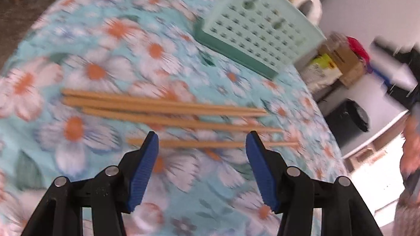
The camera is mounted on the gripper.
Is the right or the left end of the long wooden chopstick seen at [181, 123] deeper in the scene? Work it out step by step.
Ends: right [283, 129]; left [81, 110]
Axis, left to right (right, down, forward): x=0.81, y=0.09, z=0.58
Result: Right.
